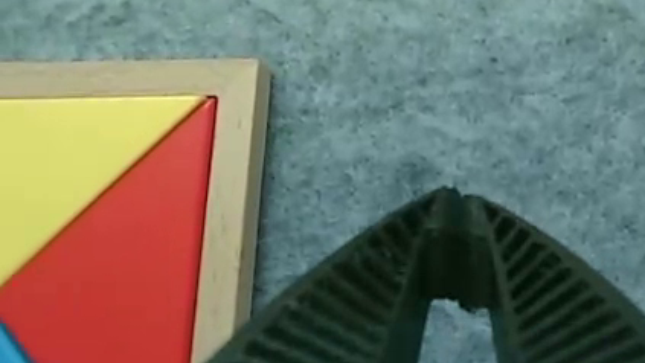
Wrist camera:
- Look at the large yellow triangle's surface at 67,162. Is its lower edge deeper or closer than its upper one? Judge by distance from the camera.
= Closer.
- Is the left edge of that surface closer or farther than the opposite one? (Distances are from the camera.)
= Farther.
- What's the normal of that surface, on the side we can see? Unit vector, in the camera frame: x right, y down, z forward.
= (-0.30, -0.12, -0.95)
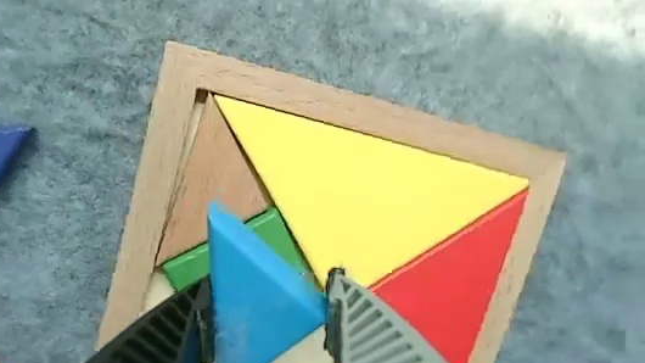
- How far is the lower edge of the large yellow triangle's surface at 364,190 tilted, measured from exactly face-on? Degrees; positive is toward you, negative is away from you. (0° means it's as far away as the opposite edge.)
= -7
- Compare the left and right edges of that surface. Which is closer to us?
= Left.
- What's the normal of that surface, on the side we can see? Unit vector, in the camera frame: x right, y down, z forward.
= (0.26, 0.11, -0.96)
